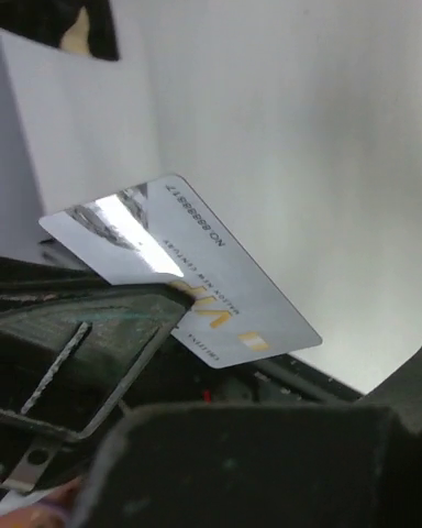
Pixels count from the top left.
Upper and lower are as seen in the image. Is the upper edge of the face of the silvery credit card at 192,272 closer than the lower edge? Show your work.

Normal (right, down, forward): (-0.34, 0.66, -0.67)
Result: Yes.

